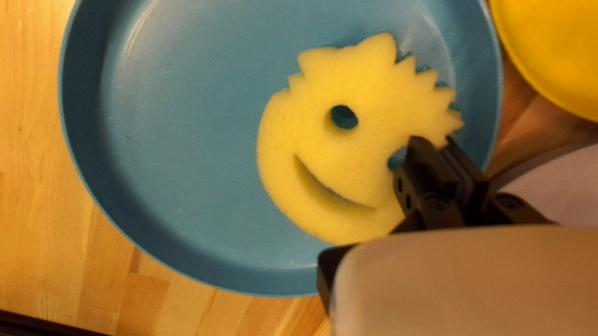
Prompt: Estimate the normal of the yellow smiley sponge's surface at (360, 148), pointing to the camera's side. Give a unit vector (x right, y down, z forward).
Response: [-0.22, 0.27, -0.94]

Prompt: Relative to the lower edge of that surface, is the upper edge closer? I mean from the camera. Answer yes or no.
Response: Yes

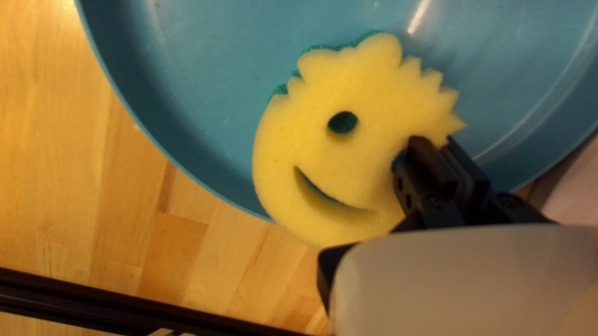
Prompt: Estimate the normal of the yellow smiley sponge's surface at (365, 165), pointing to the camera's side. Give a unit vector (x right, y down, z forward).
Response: [-0.05, 0.36, -0.93]

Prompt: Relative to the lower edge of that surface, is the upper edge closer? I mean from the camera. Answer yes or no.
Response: Yes

